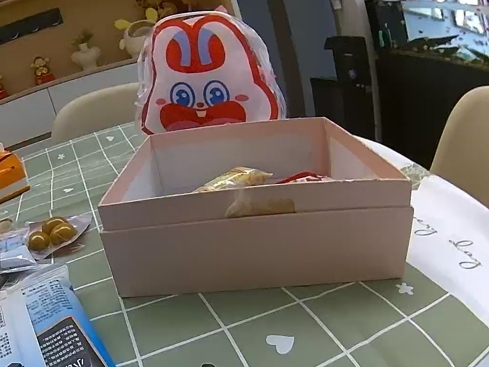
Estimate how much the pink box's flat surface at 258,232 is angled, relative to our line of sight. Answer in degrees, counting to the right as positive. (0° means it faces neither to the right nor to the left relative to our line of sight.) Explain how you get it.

Normal (right, down, forward): (0.07, 0.27, -0.96)
Result: 6

